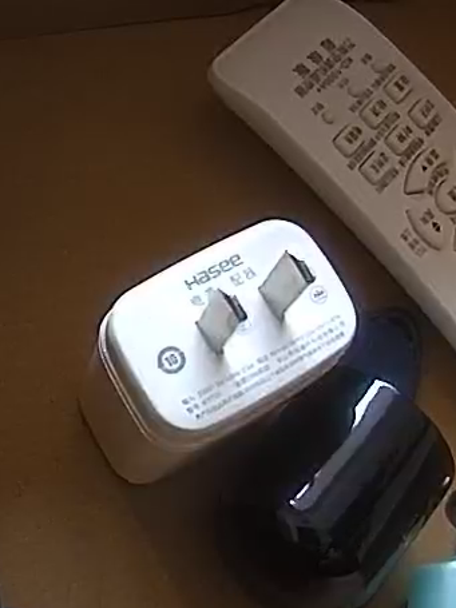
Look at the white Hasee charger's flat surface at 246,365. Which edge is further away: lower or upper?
upper

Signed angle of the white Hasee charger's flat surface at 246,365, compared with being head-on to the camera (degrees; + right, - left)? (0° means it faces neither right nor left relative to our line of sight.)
17

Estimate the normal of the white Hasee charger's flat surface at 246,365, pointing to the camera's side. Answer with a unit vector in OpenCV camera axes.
x=0.25, y=-0.33, z=-0.91

